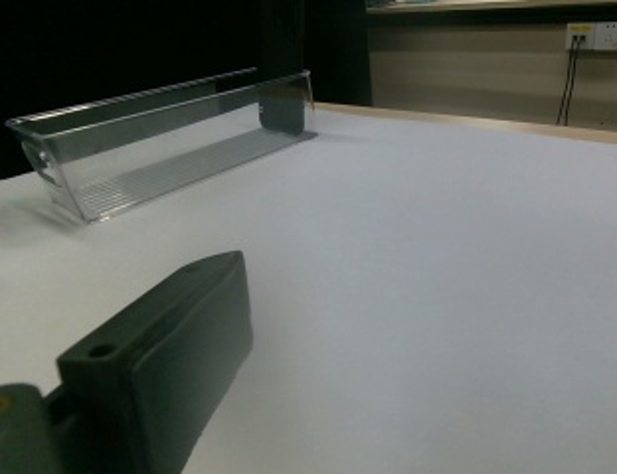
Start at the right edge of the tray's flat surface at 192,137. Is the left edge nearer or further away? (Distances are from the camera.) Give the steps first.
Normal (right, down, forward): [0.65, 0.29, -0.70]
Result: nearer

